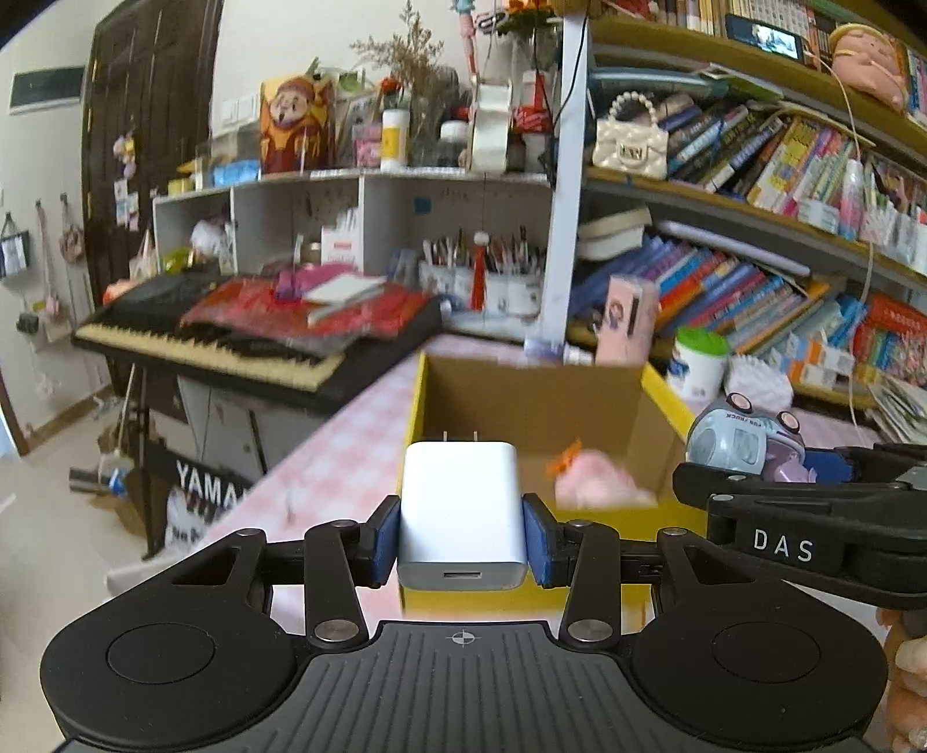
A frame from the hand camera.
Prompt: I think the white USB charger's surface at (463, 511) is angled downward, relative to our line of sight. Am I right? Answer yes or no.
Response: no

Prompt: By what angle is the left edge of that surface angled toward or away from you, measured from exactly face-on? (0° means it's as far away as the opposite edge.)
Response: 0 degrees

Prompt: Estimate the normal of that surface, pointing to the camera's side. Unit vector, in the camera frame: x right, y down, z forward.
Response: (0.00, -0.75, -0.67)

